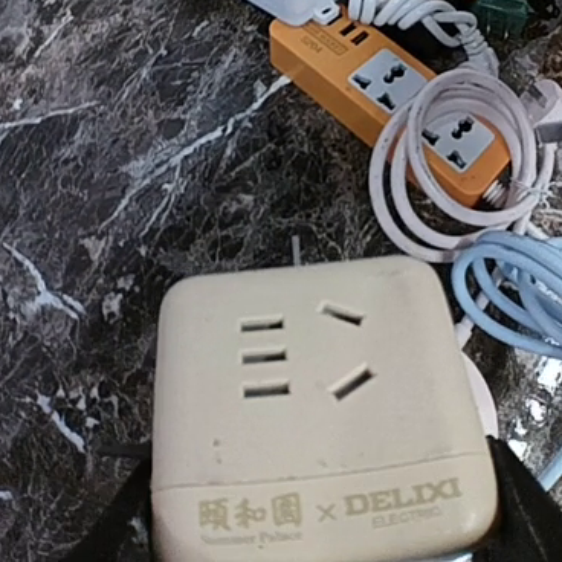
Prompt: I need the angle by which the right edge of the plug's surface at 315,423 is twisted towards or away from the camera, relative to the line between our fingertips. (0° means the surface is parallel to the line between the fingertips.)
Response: 1° away

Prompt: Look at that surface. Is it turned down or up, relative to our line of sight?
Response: up

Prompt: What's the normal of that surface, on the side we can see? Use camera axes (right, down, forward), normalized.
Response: [-0.07, -0.57, -0.82]

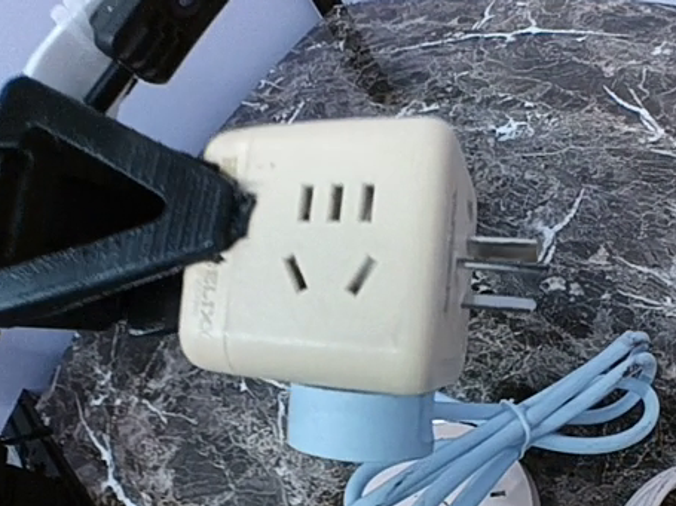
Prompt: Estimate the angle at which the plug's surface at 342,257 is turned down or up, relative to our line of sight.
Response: 11° up

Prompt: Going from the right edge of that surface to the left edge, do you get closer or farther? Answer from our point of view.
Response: farther

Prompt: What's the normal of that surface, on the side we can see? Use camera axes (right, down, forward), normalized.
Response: [-0.33, -0.18, -0.93]

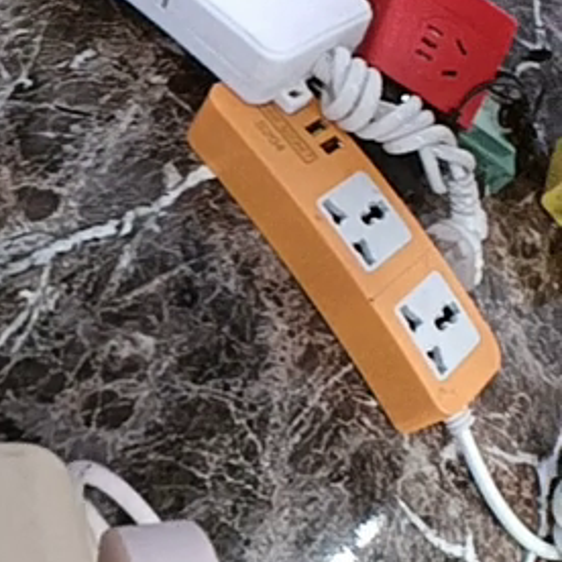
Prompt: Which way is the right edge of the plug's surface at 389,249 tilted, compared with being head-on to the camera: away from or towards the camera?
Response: away

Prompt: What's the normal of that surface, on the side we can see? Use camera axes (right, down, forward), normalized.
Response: [0.44, -0.38, -0.81]

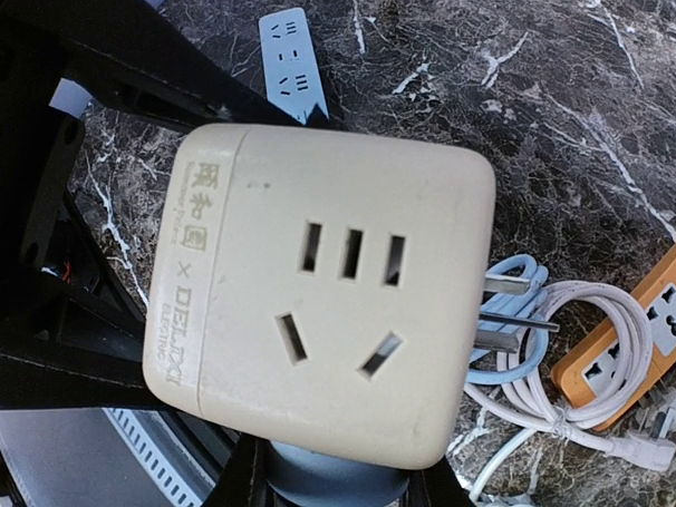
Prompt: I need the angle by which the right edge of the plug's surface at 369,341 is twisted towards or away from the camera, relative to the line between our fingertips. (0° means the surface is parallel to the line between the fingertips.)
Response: 8° towards

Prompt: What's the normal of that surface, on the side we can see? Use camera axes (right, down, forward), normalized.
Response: [-0.16, -0.06, -0.98]

